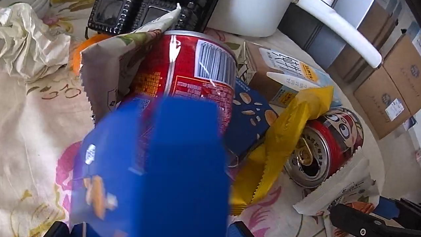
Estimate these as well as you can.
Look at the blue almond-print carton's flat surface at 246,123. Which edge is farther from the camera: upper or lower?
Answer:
the upper edge
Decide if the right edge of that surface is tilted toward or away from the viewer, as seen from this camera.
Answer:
away from the viewer
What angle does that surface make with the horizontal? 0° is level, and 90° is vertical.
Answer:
2°
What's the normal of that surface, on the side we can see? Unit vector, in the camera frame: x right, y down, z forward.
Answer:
[0.26, -0.57, -0.78]
